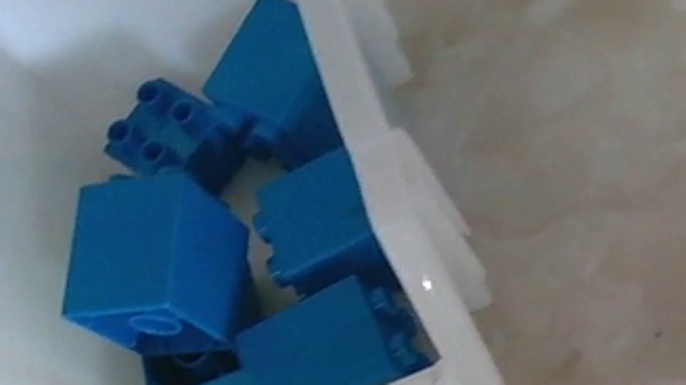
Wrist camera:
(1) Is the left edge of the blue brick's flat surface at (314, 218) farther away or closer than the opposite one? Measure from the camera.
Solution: farther away
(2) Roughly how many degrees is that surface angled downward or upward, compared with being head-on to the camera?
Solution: up by 31°
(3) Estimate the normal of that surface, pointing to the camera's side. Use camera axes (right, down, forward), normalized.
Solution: x=-0.42, y=-0.49, z=-0.76
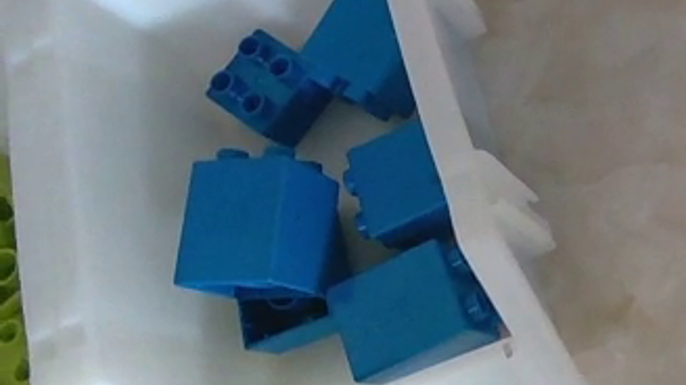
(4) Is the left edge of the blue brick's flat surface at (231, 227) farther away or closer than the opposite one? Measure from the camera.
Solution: farther away
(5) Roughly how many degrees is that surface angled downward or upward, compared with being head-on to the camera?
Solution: up by 16°
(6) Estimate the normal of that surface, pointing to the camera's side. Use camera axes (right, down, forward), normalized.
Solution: x=-0.44, y=-0.26, z=-0.86
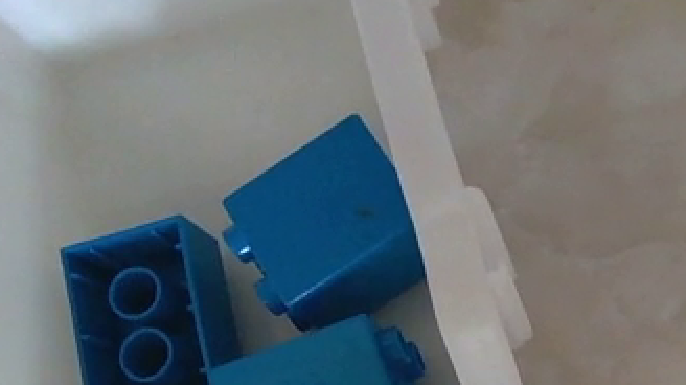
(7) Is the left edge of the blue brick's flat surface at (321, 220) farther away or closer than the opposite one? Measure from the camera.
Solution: farther away
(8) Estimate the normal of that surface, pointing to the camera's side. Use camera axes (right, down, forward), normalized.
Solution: x=-0.31, y=-0.38, z=-0.87
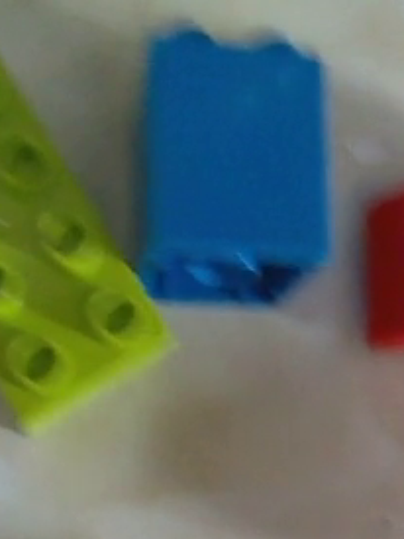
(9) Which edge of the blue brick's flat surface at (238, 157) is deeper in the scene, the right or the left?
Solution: right
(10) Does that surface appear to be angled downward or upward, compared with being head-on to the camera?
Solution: up
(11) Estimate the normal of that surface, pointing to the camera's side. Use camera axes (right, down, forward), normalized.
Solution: x=0.17, y=-0.31, z=-0.94
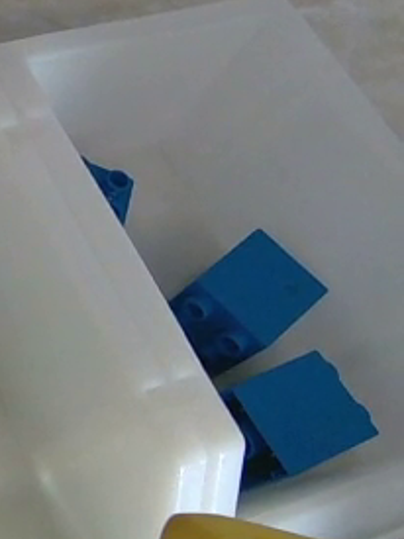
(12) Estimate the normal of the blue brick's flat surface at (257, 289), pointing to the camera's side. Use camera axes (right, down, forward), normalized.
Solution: x=0.49, y=-0.46, z=-0.74
